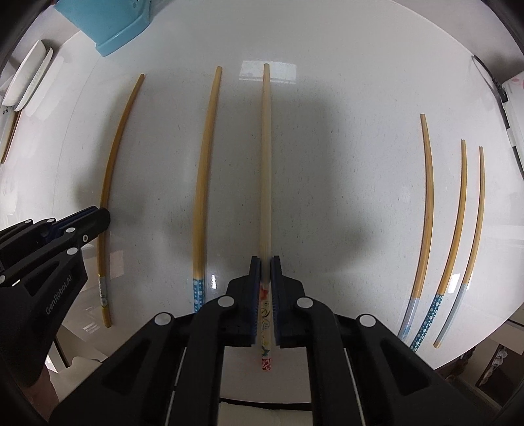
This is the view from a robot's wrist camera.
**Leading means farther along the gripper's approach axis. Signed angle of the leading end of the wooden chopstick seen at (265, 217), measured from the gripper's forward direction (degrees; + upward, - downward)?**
73

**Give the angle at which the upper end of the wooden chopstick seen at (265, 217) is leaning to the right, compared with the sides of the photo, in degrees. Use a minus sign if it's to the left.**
0

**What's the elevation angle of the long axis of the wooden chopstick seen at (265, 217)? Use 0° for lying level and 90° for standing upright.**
2°

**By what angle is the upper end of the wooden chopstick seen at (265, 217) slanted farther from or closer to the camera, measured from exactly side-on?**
2° farther

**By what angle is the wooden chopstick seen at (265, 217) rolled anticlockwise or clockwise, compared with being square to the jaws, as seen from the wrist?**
0°

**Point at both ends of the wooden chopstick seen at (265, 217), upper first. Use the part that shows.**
(266, 63) and (265, 370)

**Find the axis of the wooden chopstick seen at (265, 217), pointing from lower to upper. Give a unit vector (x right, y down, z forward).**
(0.00, -1.00, 0.04)

